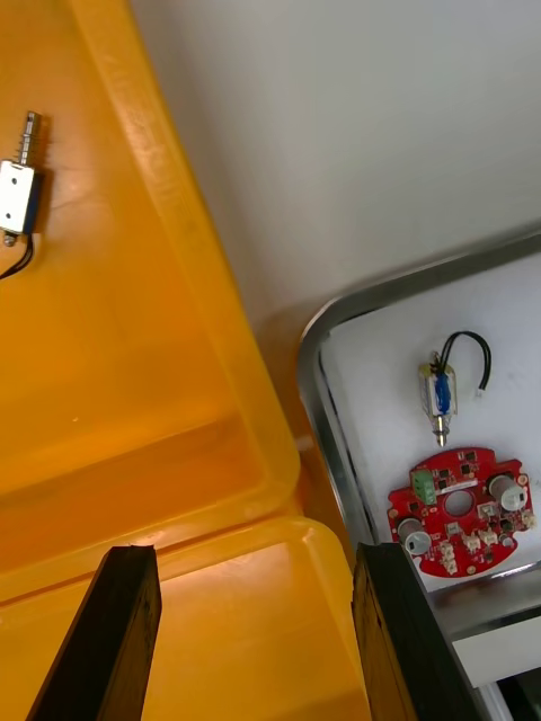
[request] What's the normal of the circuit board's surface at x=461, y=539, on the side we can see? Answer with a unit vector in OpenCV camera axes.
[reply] x=0.04, y=0.19, z=-0.98
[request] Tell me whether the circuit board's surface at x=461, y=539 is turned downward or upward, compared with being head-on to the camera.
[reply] down
